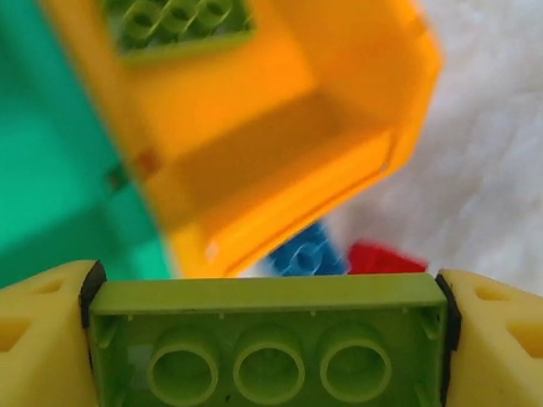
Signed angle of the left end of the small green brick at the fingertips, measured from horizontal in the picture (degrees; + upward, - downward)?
-1

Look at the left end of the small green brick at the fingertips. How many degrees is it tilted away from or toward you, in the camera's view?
1° away from me.

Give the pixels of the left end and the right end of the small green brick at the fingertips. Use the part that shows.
(85, 346) and (451, 338)

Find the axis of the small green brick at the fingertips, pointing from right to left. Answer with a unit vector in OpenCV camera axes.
x=-1.00, y=0.03, z=0.01

